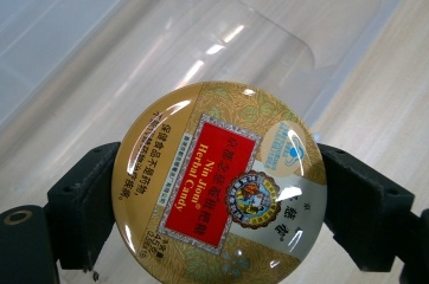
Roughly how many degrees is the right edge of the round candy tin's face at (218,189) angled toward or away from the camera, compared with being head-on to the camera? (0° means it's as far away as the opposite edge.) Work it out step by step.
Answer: Normal (right, down, forward): (0.08, -0.08, -0.99)
Result: 6 deg away from the camera
